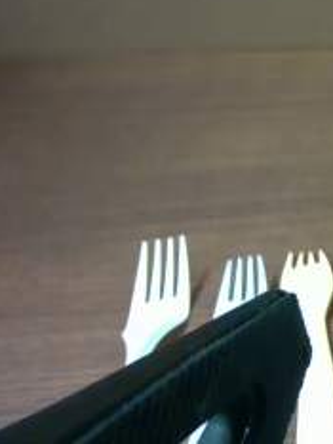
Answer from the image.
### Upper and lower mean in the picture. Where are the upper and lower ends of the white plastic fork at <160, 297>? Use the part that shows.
<182, 235> and <136, 363>

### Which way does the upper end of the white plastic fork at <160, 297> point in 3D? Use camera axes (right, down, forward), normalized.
(0.16, -0.55, 0.82)

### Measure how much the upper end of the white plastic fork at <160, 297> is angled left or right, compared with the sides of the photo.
20 degrees right

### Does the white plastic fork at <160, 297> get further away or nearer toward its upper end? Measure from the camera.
further away

